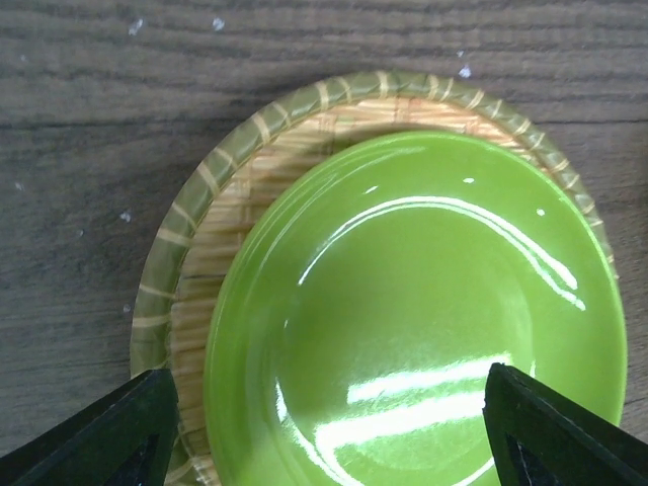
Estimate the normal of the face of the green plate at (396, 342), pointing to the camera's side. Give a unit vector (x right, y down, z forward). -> (0.27, 0.01, -0.96)
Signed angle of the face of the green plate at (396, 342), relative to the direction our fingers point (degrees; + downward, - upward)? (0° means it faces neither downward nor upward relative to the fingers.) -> -23
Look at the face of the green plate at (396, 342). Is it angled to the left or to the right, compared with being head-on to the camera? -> Right.
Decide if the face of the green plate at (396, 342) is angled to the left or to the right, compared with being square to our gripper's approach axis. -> Right.
